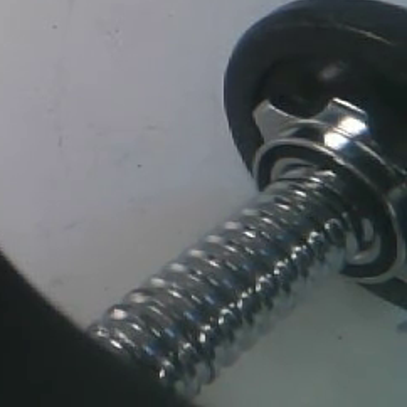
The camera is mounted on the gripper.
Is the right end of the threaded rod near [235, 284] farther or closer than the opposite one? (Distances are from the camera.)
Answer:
farther
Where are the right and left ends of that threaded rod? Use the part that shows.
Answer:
[350, 188] and [124, 378]
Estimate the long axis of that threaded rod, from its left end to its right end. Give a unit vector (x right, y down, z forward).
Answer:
[0.65, -0.53, 0.55]
